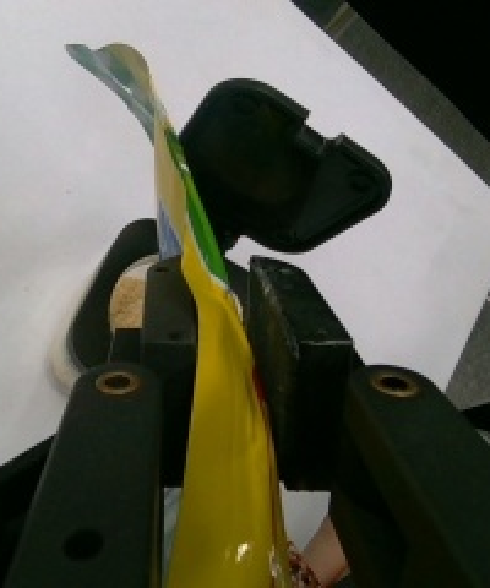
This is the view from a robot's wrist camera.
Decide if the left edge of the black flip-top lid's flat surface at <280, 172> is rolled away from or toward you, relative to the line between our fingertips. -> Away
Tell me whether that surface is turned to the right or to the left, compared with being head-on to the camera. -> Left
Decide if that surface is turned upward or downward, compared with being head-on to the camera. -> Down
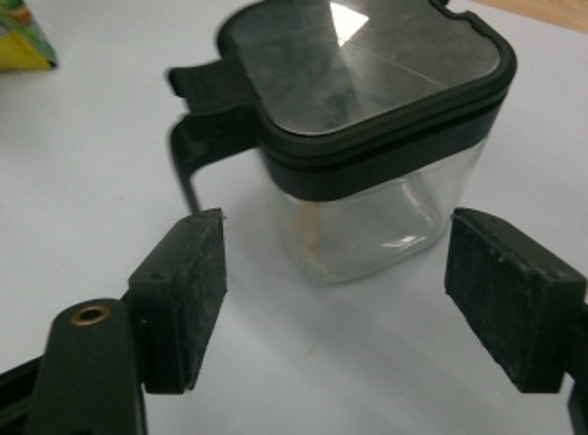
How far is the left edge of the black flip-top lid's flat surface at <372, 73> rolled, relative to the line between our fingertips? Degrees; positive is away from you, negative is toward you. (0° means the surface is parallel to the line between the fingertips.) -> 7
